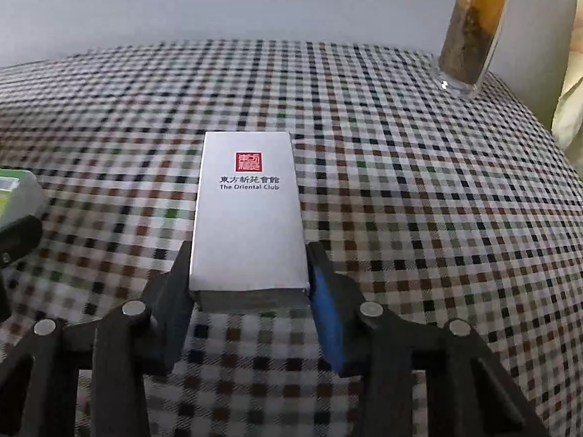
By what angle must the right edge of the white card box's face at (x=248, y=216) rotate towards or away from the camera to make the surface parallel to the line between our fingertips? turn it 2 degrees towards the camera
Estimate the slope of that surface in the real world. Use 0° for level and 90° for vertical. 5 degrees
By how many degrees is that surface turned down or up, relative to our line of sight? 31 degrees up
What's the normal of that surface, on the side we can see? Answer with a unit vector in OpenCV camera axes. (0.15, -0.50, -0.85)
